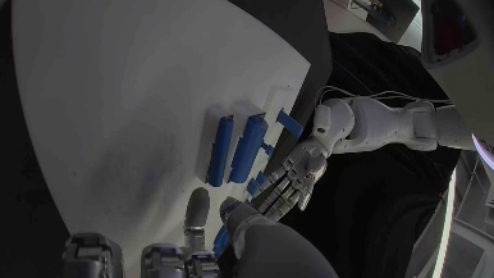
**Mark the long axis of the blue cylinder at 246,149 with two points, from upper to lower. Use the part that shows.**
260,115 and 233,181

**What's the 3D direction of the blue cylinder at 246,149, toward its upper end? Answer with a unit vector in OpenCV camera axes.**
(0.41, -0.84, -0.36)

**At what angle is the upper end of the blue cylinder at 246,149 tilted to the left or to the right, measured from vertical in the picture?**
right by 22°

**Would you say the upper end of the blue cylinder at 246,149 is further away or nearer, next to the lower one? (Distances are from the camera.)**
nearer

